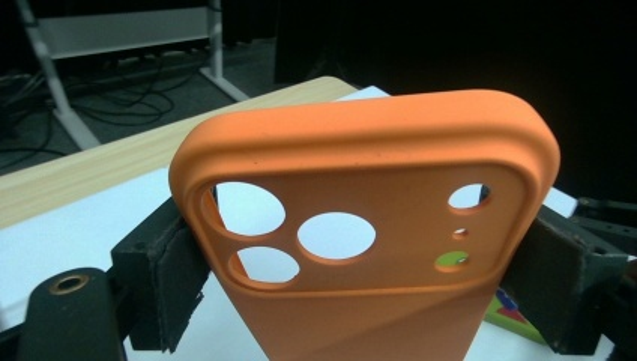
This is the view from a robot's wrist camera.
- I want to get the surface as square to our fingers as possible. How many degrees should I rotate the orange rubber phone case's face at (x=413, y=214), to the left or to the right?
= Turn it 3 degrees right
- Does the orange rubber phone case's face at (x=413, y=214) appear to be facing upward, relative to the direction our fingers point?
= No
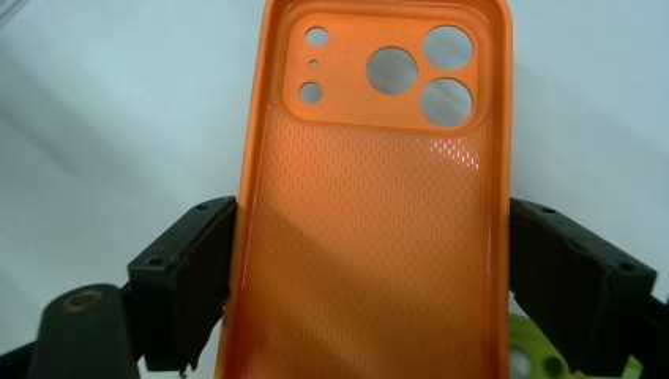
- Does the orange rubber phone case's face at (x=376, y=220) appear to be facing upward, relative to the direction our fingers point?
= Yes
